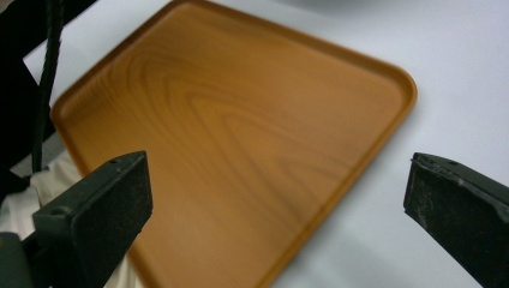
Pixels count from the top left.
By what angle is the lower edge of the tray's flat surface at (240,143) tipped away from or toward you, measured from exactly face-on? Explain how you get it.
Normal (right, down, forward): x=-0.31, y=-0.47, z=-0.83
Result: toward me by 30°
